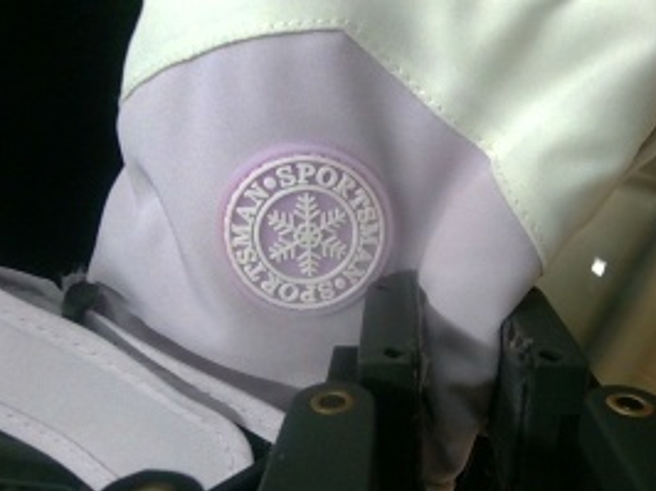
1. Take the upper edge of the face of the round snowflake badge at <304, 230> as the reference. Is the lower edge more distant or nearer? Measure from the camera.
More distant.
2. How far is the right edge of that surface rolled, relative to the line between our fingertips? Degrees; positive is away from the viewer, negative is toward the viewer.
4
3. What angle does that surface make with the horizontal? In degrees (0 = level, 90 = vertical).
56°.
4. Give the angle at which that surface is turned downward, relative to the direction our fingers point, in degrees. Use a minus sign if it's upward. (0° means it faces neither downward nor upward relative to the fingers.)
4
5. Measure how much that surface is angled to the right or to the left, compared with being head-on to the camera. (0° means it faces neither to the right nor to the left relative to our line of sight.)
5° left.
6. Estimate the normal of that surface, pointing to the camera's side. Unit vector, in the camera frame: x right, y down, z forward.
x=-0.05, y=0.29, z=-0.96
